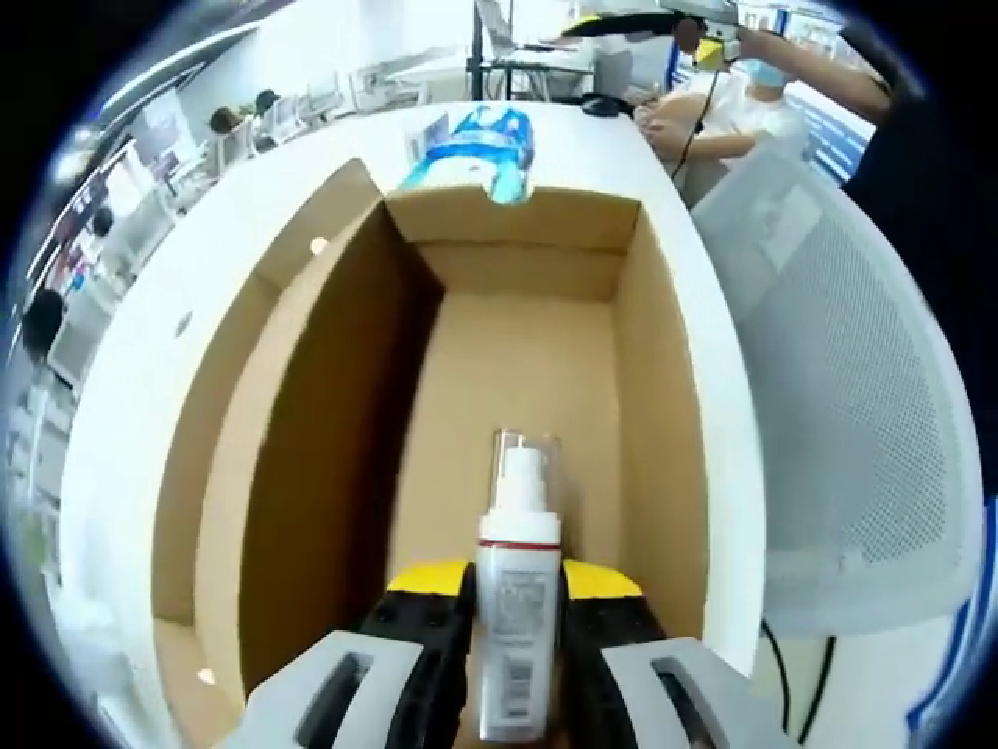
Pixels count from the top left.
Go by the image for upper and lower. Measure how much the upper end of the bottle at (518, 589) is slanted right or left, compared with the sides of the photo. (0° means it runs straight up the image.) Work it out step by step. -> Ends: upper (520, 431); lower (515, 741)
Result: 1° right
